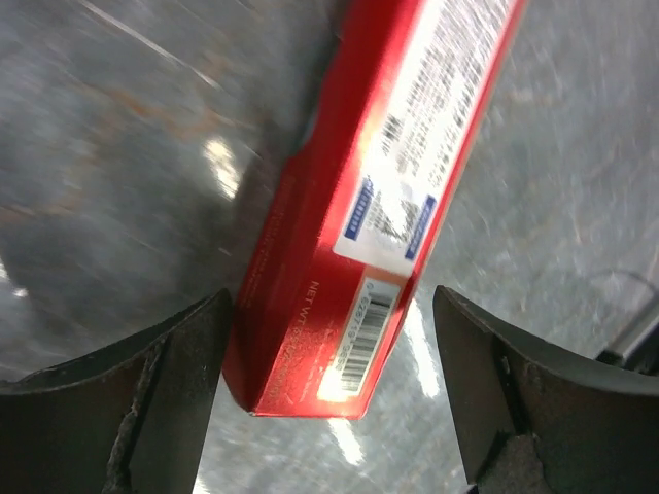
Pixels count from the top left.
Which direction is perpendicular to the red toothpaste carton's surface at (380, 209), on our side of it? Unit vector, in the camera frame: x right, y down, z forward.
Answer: x=0.50, y=0.22, z=-0.84
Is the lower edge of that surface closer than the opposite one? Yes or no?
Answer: no
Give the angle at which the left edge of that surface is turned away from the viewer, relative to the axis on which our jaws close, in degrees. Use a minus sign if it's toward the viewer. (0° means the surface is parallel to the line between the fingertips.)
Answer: -31
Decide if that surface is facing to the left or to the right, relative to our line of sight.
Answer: to the right
